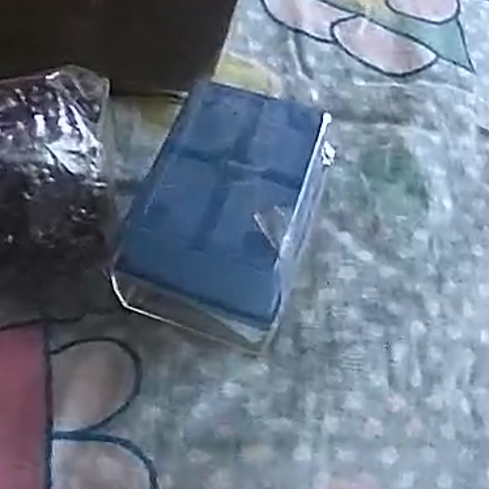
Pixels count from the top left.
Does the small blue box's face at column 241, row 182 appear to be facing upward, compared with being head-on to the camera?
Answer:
yes
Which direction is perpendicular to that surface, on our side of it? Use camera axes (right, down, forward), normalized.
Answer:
x=0.10, y=-0.60, z=-0.79
